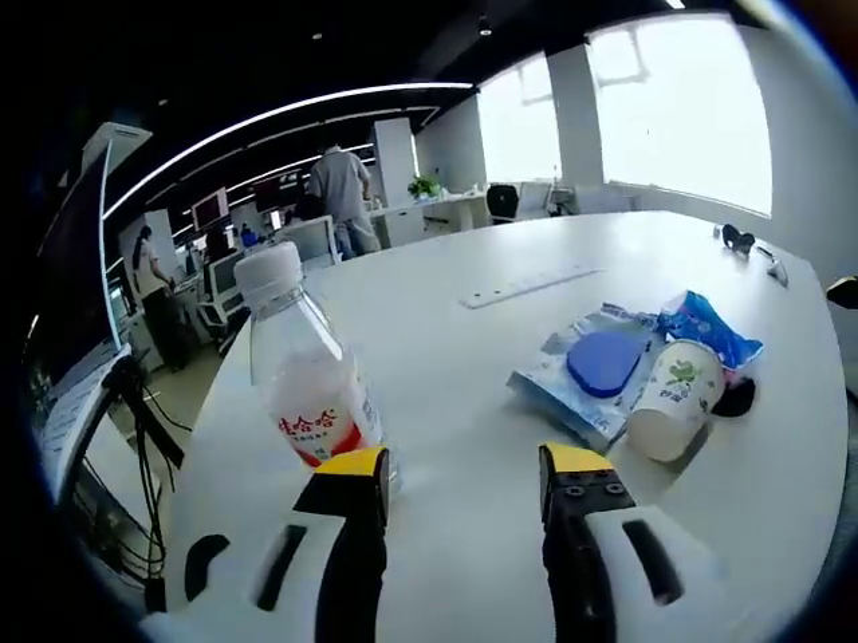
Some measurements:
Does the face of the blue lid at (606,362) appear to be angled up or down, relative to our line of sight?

Up.

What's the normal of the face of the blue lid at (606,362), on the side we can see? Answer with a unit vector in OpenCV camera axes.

[-0.15, -0.87, -0.48]

